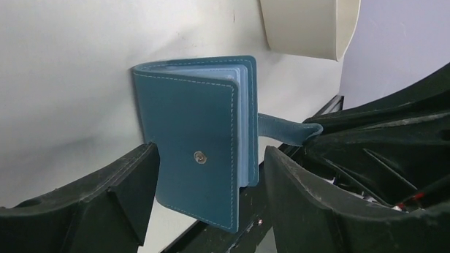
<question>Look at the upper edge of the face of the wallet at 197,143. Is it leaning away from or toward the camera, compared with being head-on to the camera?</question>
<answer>toward</answer>
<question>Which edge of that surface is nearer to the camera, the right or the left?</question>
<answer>right</answer>
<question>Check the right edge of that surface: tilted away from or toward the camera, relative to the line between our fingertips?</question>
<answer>toward</answer>
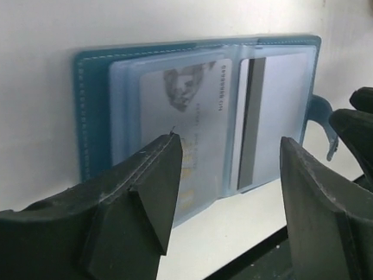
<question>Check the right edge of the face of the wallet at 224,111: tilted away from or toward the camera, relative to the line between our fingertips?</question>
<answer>away</answer>
